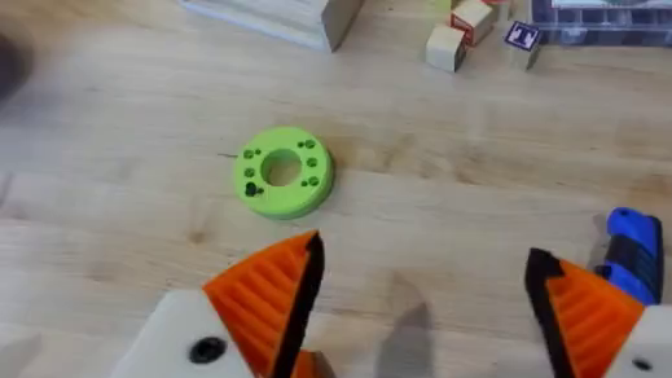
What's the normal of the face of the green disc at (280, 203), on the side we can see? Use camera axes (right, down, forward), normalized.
[-0.20, -0.37, -0.91]

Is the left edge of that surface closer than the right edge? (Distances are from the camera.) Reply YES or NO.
NO

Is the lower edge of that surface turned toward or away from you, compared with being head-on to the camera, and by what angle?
Toward by 21 degrees

